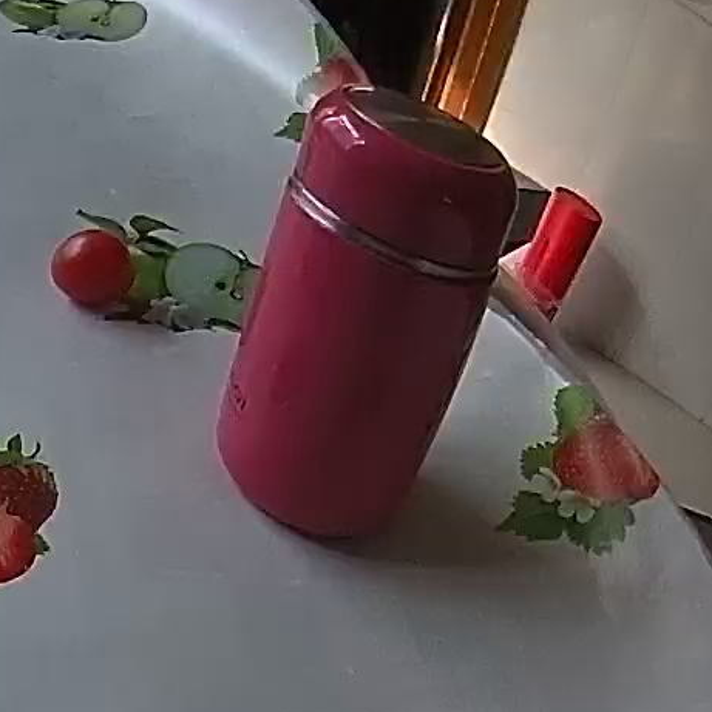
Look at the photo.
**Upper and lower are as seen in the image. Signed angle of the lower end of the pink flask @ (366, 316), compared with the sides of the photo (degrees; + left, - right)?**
18

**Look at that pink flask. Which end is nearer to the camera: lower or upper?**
Upper

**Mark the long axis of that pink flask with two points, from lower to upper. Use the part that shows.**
(290, 526) and (425, 103)

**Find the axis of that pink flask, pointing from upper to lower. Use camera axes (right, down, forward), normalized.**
(-0.32, 0.82, 0.47)

